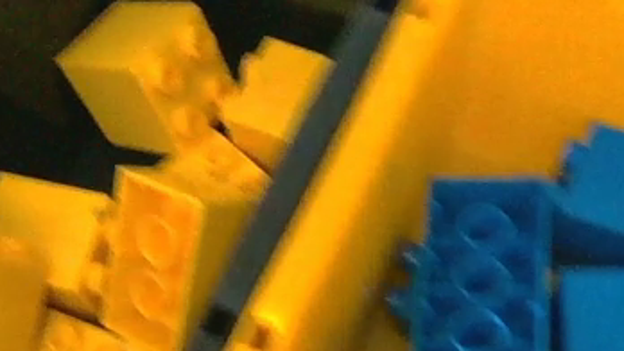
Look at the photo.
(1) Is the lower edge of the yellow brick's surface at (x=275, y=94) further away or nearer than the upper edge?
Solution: Nearer.
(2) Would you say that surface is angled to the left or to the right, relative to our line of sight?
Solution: To the left.
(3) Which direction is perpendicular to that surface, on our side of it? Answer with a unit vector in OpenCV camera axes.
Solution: x=-0.15, y=-0.56, z=-0.82
